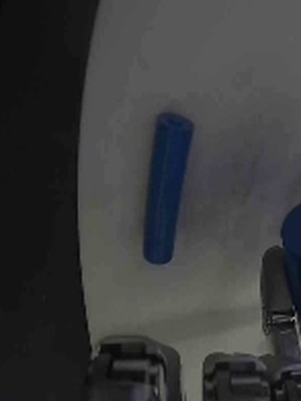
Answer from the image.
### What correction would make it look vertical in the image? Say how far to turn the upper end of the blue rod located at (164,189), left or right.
Turn it left by 9°

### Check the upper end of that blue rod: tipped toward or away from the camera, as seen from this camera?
Toward

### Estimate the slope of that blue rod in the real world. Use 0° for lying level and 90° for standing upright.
0°

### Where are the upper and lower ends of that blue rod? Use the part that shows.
(178,114) and (155,265)

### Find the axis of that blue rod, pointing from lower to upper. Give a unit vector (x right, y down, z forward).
(0.12, -0.88, -0.47)

